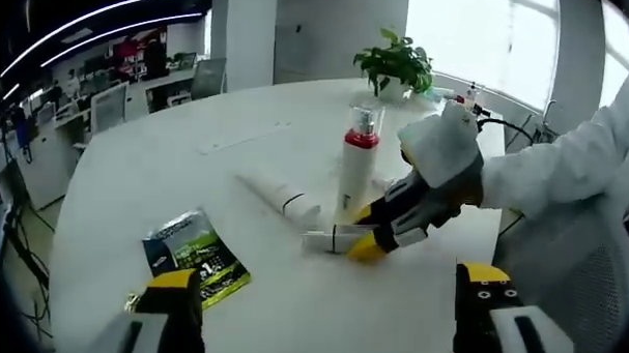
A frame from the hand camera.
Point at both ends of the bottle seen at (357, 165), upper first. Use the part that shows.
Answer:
(367, 105) and (345, 224)
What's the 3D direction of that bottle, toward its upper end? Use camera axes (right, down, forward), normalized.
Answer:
x=0.07, y=-0.86, z=-0.51
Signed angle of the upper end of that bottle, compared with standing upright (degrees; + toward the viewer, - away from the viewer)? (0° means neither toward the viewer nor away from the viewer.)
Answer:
-4
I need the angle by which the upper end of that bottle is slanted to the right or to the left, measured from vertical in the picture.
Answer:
11° right
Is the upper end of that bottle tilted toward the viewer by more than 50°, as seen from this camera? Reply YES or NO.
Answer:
NO
